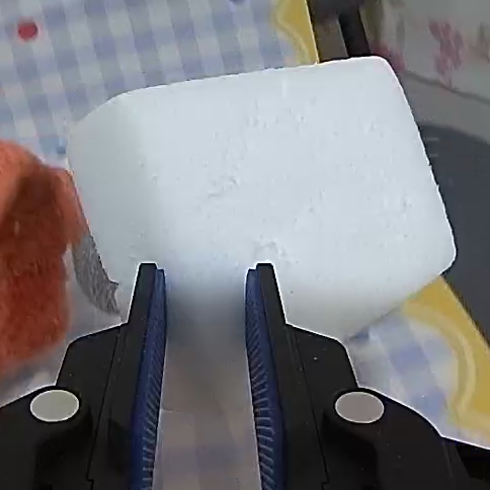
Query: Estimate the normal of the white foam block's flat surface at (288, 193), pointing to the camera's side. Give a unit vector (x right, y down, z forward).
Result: x=0.45, y=-0.25, z=-0.86
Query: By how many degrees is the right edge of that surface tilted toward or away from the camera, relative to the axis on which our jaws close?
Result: Away by 23 degrees.
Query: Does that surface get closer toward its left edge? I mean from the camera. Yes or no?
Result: Yes.
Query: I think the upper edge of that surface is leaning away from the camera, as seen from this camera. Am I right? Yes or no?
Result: Yes.
